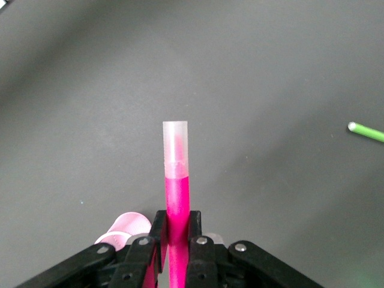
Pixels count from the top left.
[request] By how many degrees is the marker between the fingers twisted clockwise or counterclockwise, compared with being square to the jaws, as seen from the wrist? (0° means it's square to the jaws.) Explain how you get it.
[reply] Ends: upper <175, 121>; lower <180, 287>
Axis, lower to upper (right, down, forward): (-0.03, -1.00, -0.03)
Fingers: (0.01, -0.08, 1.00)
Result: 0°.
